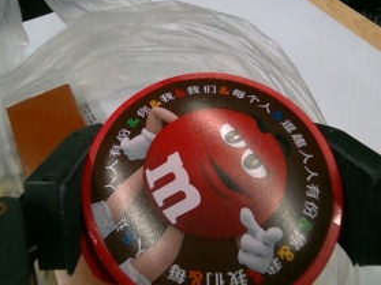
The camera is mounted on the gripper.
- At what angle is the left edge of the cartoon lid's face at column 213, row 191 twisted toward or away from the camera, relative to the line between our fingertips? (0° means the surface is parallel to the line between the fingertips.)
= away by 2°
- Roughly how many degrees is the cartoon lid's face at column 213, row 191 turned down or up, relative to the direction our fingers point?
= up by 41°
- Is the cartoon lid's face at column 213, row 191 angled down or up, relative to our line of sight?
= up
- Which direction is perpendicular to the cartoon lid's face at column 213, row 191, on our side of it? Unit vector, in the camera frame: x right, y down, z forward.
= [0.01, -0.33, -0.94]
